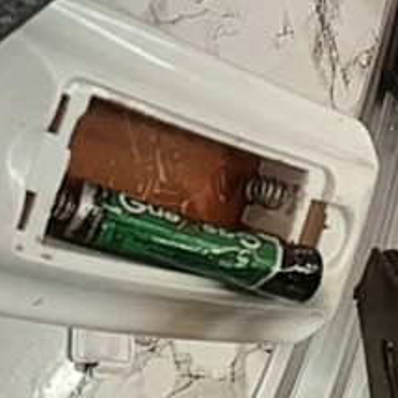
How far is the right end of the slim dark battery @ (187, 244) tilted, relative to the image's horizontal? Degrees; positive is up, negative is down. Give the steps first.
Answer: Ends: right (320, 279); left (56, 202)
Result: -16
